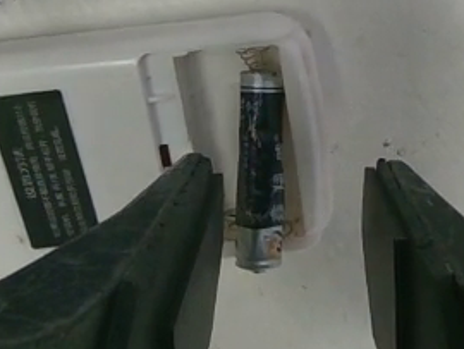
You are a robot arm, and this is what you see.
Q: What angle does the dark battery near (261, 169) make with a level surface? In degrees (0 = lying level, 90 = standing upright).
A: 14°.
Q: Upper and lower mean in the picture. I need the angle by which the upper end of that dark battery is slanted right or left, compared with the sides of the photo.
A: 0°.
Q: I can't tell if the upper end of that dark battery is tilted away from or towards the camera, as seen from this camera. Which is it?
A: Towards.
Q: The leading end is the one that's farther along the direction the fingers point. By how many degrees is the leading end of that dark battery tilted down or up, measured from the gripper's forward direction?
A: Up by 47°.
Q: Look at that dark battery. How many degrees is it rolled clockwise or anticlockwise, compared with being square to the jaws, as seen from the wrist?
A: Clockwise by 1°.
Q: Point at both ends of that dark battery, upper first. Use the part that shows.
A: (261, 71) and (260, 270)
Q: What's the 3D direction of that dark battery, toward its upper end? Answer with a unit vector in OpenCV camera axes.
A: [-0.01, -0.97, -0.24]
